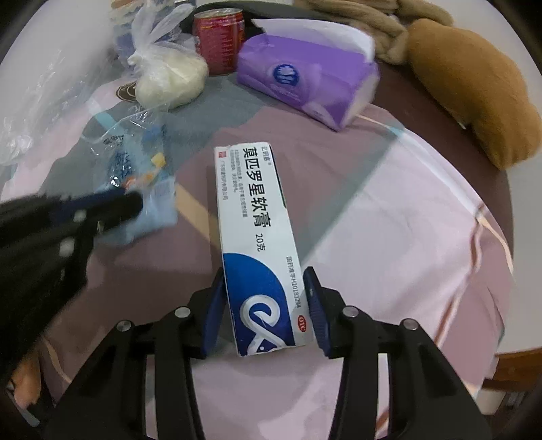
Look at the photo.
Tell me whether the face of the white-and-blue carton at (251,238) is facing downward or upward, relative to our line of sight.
upward

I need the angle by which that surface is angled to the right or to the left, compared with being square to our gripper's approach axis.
2 deg to the left

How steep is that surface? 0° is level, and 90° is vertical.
4 deg

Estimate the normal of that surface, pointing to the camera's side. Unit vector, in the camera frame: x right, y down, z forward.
(-0.01, -0.38, -0.92)

